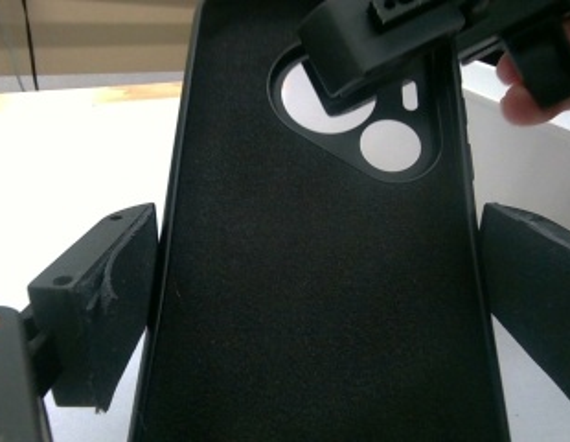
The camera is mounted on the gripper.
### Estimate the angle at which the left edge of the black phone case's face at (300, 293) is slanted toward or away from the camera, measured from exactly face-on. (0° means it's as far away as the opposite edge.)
3° toward

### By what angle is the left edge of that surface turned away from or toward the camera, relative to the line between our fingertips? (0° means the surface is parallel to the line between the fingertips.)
0°

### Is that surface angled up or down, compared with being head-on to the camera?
Up

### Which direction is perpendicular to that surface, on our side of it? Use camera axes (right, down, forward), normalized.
x=0.02, y=-0.45, z=-0.89

